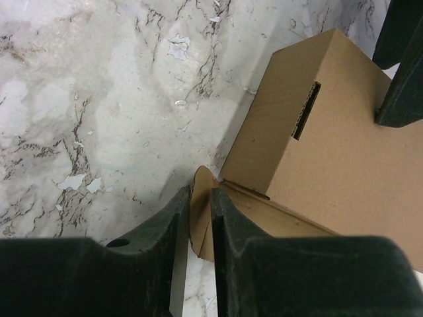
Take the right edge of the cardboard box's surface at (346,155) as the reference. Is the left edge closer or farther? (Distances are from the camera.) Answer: closer
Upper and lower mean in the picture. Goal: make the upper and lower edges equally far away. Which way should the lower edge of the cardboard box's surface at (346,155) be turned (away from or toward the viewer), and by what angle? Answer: turn it toward the viewer by 8°
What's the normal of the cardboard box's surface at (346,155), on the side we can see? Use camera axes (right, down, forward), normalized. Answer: (0.37, 0.10, -0.92)
